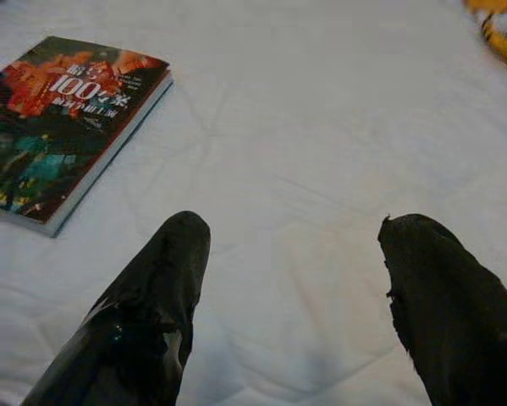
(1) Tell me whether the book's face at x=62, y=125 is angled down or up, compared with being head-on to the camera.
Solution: Up.
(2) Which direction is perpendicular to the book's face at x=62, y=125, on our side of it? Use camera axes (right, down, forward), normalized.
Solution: x=0.04, y=-0.55, z=-0.83
